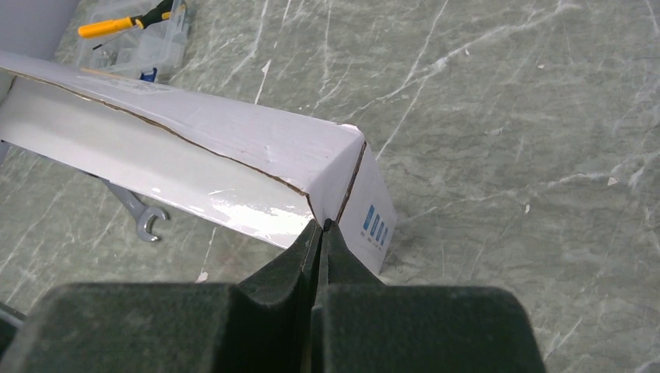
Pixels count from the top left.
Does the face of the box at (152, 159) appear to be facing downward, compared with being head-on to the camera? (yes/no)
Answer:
no
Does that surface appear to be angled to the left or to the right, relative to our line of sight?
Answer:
left
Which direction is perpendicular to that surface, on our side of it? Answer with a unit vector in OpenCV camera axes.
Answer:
x=-0.28, y=-0.26, z=-0.93
